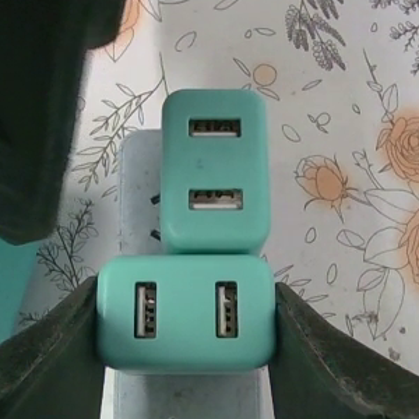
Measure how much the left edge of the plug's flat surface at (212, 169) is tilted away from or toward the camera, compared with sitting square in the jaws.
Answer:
toward by 2°
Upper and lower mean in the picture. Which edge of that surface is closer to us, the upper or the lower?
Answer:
lower
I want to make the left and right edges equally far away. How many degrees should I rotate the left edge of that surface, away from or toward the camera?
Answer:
turn it away from the camera by 3°
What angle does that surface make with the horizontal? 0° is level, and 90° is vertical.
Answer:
2°
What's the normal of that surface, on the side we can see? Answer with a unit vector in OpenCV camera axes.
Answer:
(0.05, -0.27, -0.96)
